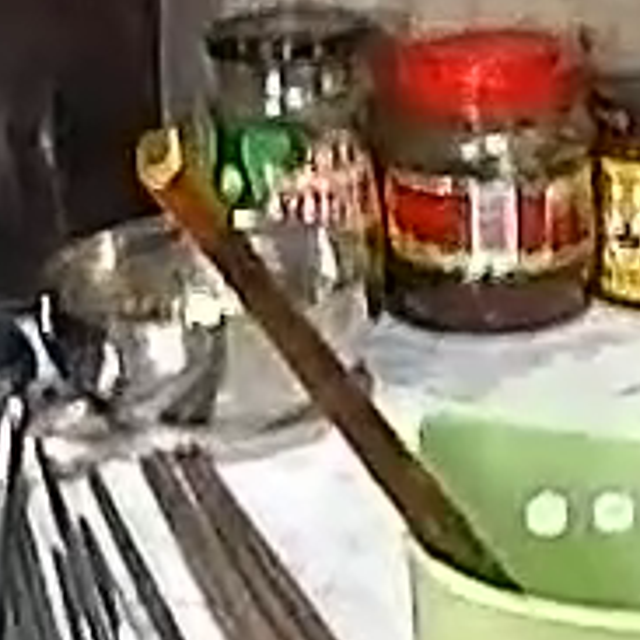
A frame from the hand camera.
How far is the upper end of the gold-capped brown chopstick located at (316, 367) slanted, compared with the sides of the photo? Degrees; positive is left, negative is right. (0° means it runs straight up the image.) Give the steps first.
Ends: upper (139, 137); lower (496, 595)
Result: 38
